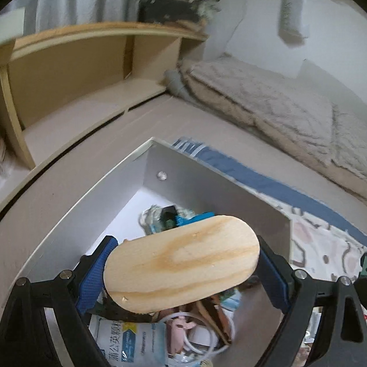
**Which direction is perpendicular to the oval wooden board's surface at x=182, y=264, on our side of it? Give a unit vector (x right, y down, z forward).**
(0.04, -0.57, -0.82)

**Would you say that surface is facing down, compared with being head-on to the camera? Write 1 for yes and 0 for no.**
0

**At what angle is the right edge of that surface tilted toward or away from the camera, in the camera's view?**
away from the camera by 2 degrees

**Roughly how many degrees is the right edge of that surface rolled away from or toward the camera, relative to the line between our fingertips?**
away from the camera by 1 degree

